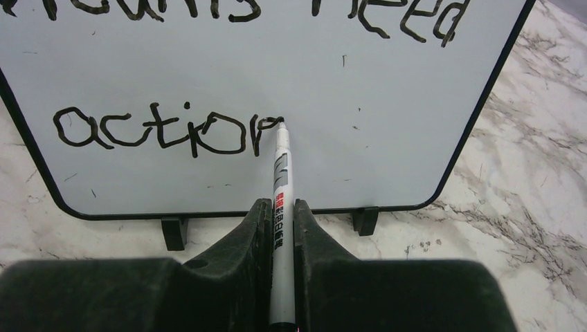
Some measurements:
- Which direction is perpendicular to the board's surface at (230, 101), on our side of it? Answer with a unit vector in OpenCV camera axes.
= x=0.12, y=0.59, z=-0.80
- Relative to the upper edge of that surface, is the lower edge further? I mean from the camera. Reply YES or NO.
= YES
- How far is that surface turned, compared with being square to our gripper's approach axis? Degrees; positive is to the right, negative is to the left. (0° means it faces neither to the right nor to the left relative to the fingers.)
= 8
